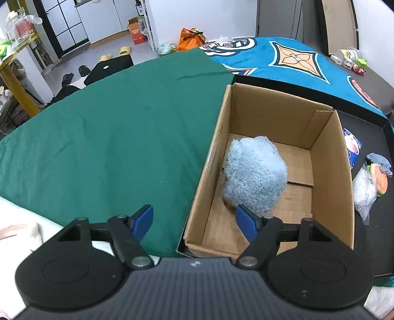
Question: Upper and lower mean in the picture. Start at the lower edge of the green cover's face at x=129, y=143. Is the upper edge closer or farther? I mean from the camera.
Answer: Farther

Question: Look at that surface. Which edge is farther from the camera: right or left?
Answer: Left

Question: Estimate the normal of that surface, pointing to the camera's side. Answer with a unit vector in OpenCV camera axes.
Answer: x=-0.10, y=-0.51, z=-0.85

